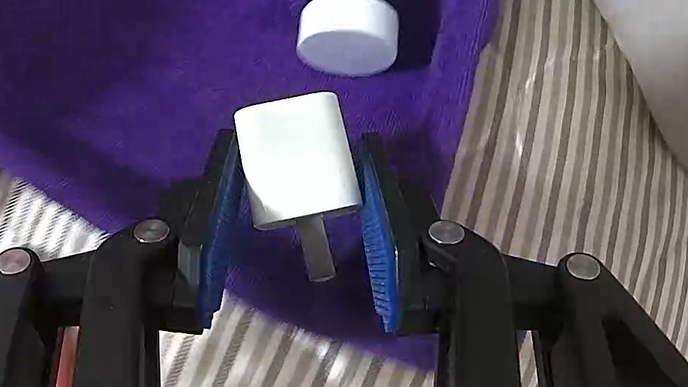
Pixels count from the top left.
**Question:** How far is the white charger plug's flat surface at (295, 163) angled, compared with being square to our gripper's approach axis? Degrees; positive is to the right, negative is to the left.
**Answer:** -7

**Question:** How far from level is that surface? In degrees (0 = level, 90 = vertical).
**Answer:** 4 deg

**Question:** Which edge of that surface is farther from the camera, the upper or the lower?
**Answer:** the upper edge

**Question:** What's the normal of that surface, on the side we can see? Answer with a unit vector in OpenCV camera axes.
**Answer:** [0.01, -0.10, -0.99]

